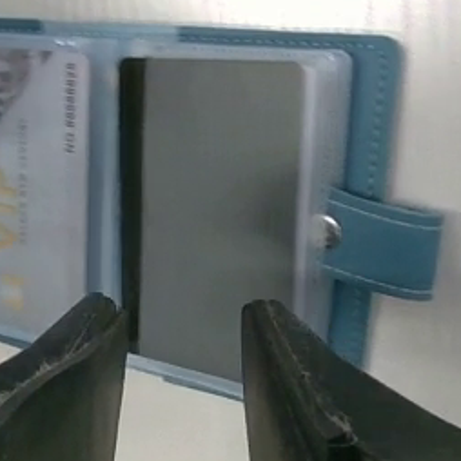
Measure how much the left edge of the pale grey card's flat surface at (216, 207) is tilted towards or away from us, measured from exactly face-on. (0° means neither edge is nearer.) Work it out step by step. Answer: Normal (right, down, forward): (-0.41, 0.20, -0.89)
Result: 26° away from us
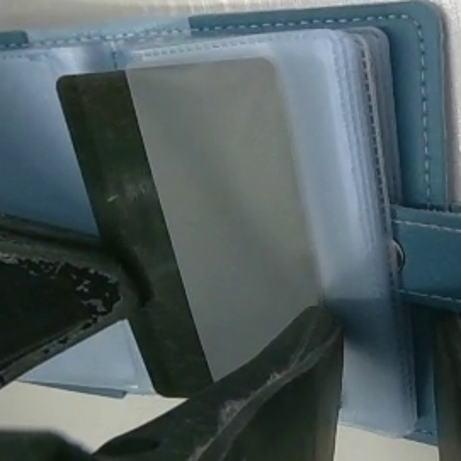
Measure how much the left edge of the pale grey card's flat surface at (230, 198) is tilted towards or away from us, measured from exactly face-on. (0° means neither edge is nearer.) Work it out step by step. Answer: Normal (right, down, forward): (-0.50, 0.41, -0.76)
Result: 33° away from us
